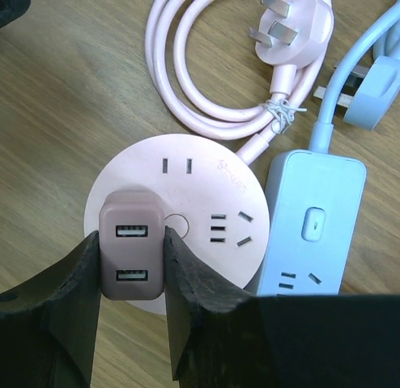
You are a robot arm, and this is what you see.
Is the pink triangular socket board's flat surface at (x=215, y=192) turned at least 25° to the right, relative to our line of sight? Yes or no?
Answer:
No
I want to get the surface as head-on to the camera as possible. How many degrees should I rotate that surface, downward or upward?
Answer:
Turn it up by 8°
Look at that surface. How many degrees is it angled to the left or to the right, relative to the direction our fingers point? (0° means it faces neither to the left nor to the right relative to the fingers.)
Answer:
Right by 2°
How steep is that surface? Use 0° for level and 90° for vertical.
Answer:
5°
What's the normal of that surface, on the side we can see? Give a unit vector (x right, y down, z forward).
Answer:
x=0.19, y=0.14, z=-0.97
